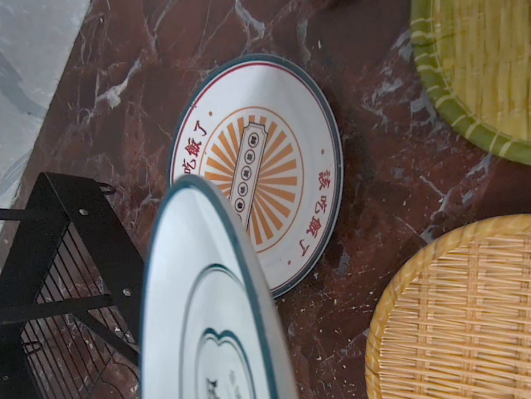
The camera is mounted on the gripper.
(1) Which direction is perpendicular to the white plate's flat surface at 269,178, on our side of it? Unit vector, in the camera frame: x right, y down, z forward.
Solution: [-0.61, -0.07, -0.79]
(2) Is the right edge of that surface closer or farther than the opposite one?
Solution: closer
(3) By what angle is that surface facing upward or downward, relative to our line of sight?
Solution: upward by 8°
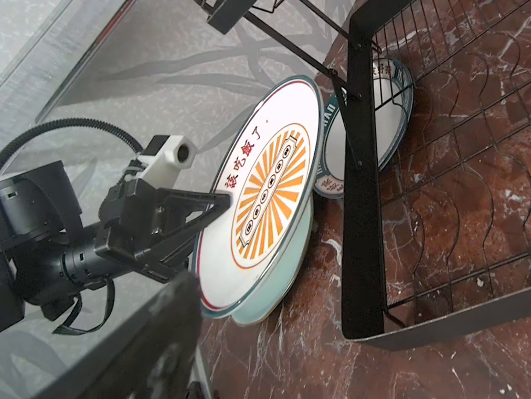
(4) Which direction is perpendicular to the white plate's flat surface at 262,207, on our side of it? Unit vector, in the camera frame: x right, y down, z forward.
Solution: [-0.85, -0.31, -0.42]
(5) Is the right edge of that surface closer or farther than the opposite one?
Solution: closer
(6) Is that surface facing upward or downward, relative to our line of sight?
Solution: upward
